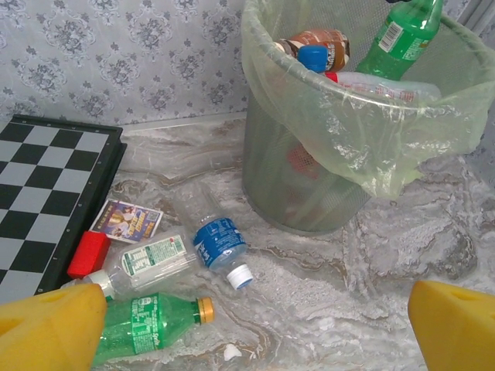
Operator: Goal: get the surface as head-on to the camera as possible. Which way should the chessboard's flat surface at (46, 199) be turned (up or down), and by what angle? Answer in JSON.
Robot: {"turn": "down", "degrees": 36}
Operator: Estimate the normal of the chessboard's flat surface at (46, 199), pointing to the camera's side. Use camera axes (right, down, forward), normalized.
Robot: x=0.12, y=-0.59, z=-0.80
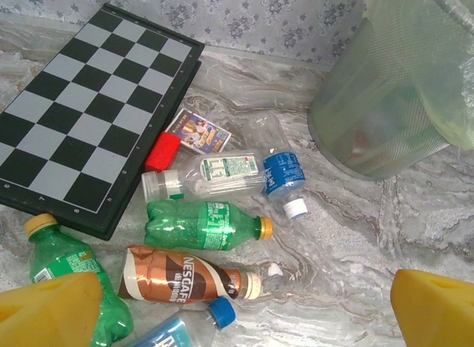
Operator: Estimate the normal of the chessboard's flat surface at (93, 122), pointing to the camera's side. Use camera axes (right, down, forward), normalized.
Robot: x=0.25, y=-0.45, z=-0.85
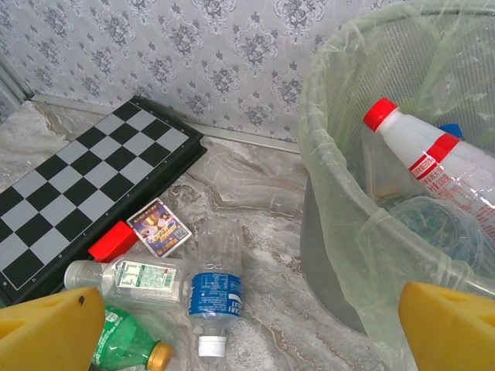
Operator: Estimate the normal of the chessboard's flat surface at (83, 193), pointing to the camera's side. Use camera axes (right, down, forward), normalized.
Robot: x=-0.04, y=-0.55, z=-0.83
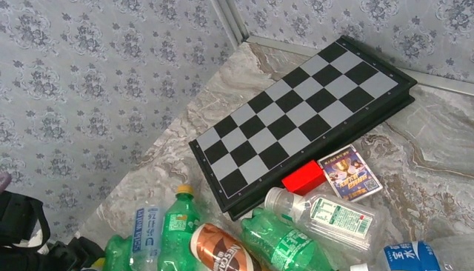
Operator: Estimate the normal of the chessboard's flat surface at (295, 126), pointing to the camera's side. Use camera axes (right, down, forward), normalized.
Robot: x=-0.40, y=-0.57, z=-0.72
